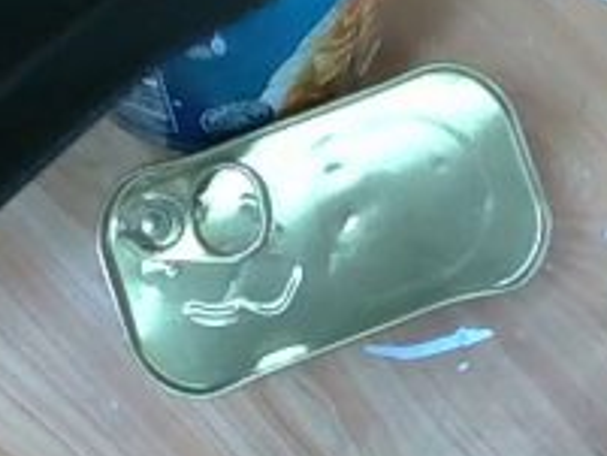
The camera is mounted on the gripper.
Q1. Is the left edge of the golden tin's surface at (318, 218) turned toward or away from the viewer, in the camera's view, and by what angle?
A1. Away from the viewer by 1 degree

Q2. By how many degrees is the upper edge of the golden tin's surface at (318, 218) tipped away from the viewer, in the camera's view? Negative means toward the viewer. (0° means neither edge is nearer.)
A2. -2

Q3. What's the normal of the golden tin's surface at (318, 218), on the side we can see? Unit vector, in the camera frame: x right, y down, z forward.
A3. [-0.04, 0.04, -1.00]

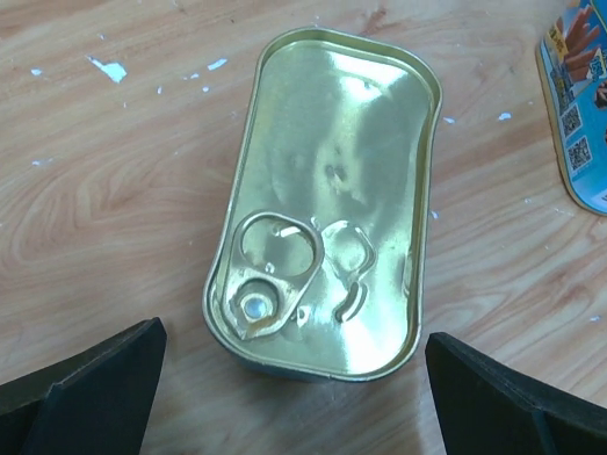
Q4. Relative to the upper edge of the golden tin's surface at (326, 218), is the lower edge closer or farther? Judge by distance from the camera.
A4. Closer

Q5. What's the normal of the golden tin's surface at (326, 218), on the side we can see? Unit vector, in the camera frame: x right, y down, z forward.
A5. [0.14, -0.35, -0.93]

